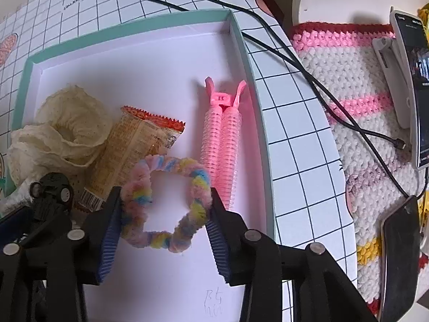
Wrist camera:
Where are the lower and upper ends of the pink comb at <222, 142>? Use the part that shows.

<222, 208> and <219, 76>

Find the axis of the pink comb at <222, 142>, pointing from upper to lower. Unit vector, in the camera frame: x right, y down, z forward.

x=0.01, y=0.99, z=-0.12

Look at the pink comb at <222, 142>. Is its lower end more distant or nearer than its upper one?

Nearer.

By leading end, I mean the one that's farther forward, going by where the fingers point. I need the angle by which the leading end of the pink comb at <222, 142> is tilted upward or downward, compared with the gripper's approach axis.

61° upward.

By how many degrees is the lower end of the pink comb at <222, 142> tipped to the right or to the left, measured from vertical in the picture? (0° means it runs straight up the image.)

1° to the right.

